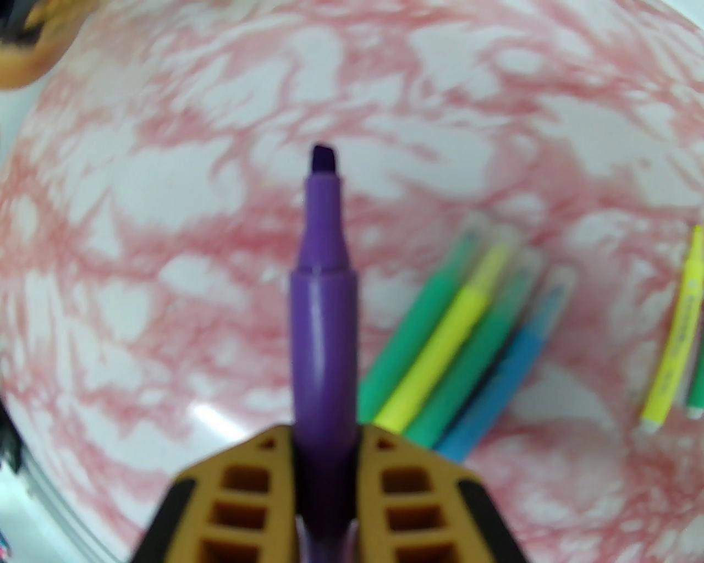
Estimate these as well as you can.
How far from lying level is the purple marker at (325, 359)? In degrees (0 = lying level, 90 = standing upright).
13°

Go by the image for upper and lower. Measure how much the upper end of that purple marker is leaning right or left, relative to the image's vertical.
1° left

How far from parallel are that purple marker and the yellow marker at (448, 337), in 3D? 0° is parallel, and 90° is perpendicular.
35°

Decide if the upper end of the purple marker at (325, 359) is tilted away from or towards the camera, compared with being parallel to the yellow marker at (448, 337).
towards

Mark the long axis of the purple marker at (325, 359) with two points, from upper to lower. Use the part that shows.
(322, 145) and (330, 562)

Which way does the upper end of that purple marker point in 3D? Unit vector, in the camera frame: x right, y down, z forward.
[-0.01, -1.00, -0.07]

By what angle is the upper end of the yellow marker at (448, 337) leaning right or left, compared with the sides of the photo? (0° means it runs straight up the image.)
32° right

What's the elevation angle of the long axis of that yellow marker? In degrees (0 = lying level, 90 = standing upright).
4°

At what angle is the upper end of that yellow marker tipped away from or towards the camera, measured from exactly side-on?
6° away

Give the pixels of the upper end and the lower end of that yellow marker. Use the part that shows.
(504, 239) and (384, 430)

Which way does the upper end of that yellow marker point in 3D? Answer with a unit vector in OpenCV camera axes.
[0.55, -0.83, 0.08]

